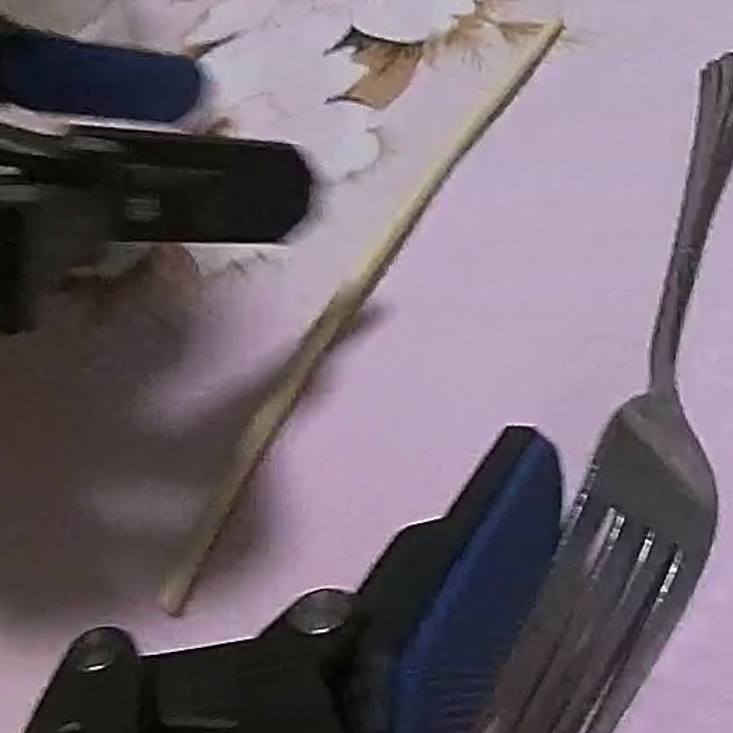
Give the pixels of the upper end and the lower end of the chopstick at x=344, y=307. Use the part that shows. x=562, y=22 and x=163, y=610
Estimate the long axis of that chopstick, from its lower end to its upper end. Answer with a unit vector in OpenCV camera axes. x=0.52, y=-0.78, z=0.35
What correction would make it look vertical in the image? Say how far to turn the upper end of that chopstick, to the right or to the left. turn it 34 deg to the left
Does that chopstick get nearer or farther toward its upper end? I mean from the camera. farther
